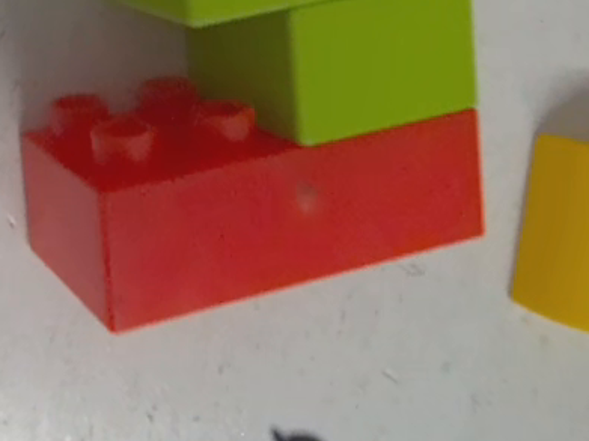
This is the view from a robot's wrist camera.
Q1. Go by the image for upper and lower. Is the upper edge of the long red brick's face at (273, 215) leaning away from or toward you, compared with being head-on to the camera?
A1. Toward.

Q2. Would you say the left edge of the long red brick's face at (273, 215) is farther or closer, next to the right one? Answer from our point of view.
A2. Closer.

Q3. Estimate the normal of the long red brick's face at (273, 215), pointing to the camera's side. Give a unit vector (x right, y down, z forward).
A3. x=0.56, y=0.37, z=-0.74

